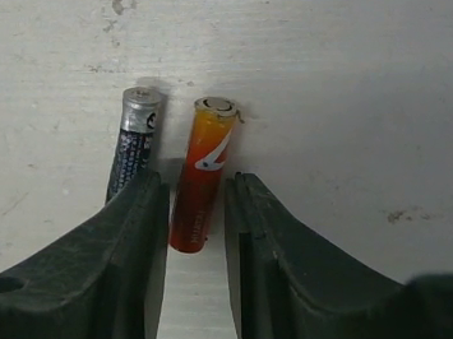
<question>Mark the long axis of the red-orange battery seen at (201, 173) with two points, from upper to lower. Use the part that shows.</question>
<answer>(220, 97) and (182, 251)</answer>
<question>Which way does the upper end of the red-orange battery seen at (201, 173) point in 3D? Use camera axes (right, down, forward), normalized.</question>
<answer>[0.23, -0.86, -0.46]</answer>
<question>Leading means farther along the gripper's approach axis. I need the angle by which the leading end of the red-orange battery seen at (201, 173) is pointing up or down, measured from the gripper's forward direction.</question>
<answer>63° up</answer>
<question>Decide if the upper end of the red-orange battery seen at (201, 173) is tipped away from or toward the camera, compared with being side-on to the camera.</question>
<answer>toward the camera</answer>
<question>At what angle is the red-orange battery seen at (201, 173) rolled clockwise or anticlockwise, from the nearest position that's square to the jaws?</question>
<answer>14° clockwise</answer>
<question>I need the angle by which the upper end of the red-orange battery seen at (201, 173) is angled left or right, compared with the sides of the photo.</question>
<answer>14° right</answer>
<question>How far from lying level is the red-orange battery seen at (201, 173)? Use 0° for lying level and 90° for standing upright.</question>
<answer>1°</answer>
